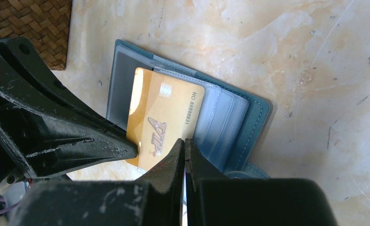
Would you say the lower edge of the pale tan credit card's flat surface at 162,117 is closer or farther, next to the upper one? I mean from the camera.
Farther.
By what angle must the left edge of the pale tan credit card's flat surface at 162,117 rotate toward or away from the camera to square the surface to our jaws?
Turn it toward the camera by 24 degrees.
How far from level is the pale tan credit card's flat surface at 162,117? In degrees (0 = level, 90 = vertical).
15 degrees.
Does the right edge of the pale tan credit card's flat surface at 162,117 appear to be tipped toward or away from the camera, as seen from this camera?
Toward the camera.
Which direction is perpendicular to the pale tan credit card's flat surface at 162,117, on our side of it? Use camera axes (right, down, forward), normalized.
[-0.42, 0.21, -0.88]
